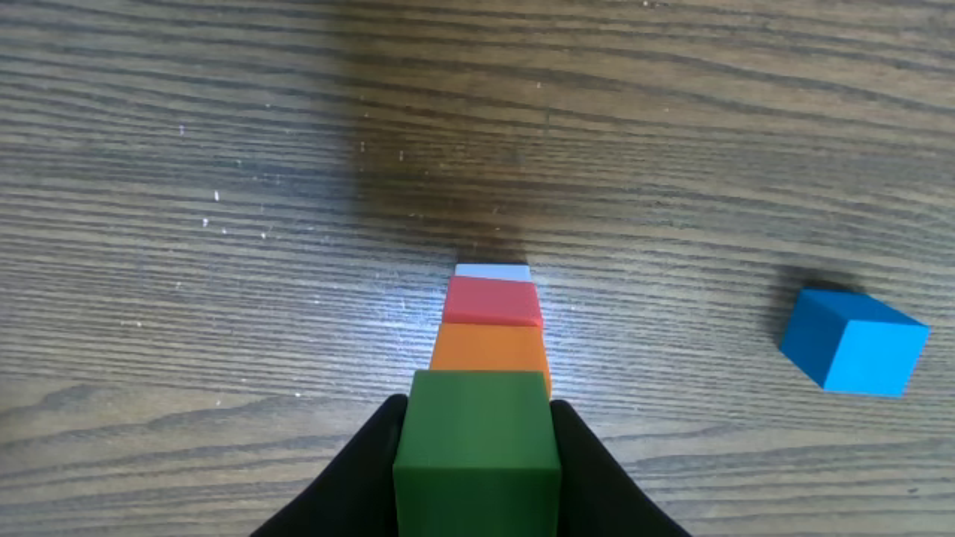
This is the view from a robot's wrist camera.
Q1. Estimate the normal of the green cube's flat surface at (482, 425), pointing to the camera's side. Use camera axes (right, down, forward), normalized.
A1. (0.02, -0.91, -0.41)

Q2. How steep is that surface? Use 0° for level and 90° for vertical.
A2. 84 deg

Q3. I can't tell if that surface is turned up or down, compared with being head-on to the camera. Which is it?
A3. Up

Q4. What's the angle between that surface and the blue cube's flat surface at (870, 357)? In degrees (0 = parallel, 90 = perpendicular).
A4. 83 deg

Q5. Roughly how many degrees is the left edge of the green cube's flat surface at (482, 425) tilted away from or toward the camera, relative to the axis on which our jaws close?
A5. 0 deg

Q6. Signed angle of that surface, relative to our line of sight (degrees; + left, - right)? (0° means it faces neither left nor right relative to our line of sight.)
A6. -2

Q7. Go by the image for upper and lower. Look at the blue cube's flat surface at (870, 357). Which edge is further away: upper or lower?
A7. Lower

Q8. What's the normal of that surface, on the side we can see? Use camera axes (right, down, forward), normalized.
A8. (-0.04, 0.30, -0.95)

